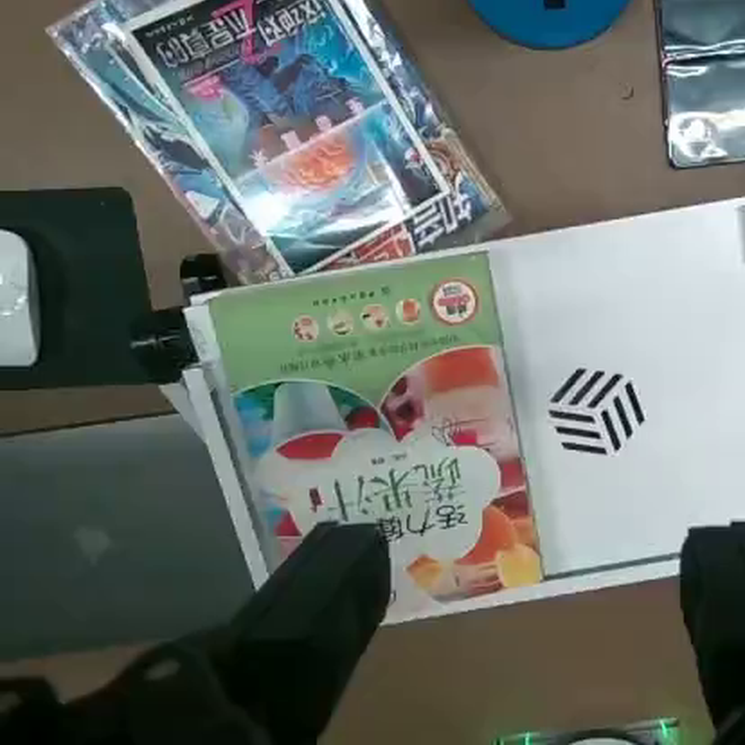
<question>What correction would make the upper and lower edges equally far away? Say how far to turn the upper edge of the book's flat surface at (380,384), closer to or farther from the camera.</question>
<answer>Turn it 20 degrees farther from the camera.</answer>
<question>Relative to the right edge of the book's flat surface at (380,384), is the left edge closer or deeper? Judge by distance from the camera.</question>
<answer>Deeper.</answer>
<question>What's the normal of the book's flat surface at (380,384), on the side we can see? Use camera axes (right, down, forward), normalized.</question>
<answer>[-0.16, 0.33, -0.93]</answer>
